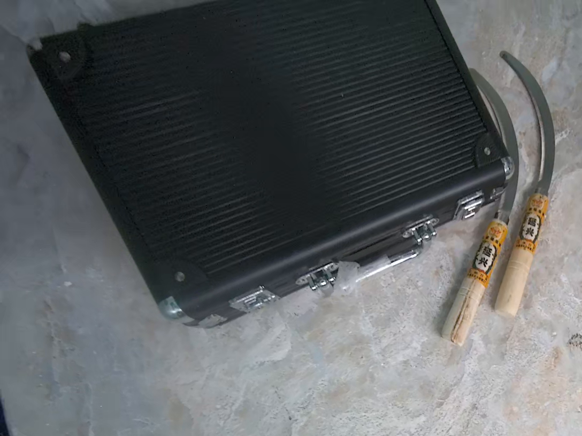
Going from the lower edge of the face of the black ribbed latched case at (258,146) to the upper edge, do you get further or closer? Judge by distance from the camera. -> further
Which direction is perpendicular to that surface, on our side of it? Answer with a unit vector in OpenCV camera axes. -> [-0.25, -0.34, -0.91]
